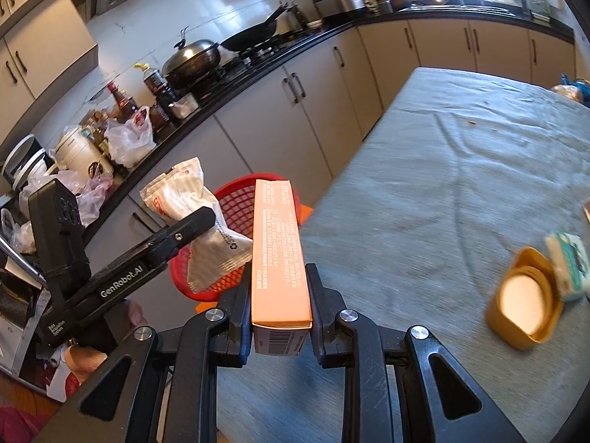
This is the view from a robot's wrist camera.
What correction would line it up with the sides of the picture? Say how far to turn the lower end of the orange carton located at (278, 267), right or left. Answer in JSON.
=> {"turn": "left", "degrees": 4}
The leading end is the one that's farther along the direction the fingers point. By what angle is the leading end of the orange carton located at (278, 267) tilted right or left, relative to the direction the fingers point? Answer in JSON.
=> {"direction": "left", "degrees": 3}
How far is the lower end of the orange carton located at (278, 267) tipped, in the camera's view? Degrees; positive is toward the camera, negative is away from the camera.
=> 45
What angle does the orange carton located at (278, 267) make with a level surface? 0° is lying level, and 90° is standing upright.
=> 6°
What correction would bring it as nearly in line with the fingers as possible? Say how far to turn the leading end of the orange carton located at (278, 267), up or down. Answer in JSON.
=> {"turn": "down", "degrees": 22}
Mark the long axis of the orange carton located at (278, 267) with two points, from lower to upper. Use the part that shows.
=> (284, 355) and (273, 179)
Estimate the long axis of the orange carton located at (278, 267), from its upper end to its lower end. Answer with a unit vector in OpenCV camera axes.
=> [0.10, 0.65, -0.76]
